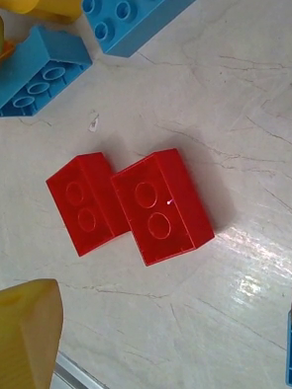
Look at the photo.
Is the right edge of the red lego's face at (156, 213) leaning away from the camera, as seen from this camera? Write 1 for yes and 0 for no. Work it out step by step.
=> Normal (right, down, forward): x=-0.59, y=0.18, z=-0.79
Result: 0
